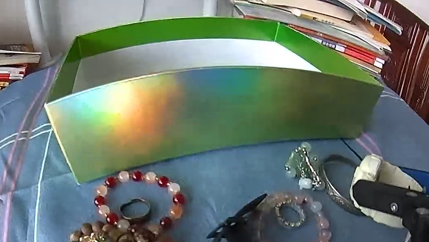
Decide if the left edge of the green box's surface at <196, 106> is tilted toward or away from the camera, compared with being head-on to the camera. toward the camera
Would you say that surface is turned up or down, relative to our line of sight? down
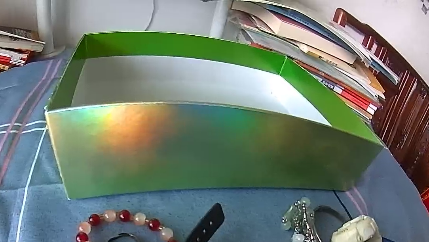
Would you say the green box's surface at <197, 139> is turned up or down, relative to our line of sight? down
